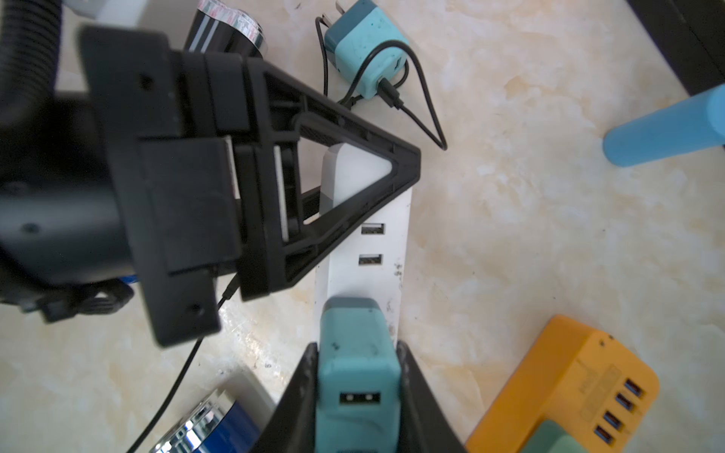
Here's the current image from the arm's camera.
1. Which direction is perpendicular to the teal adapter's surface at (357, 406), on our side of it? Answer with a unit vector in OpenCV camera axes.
[0.08, 0.07, -0.99]
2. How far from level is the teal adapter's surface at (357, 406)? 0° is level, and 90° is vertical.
7 degrees
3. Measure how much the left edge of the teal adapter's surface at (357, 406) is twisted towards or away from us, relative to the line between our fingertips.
3 degrees towards
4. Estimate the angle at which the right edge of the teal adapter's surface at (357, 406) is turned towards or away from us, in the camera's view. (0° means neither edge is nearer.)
4 degrees away
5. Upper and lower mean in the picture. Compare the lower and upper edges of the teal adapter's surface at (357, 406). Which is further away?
lower
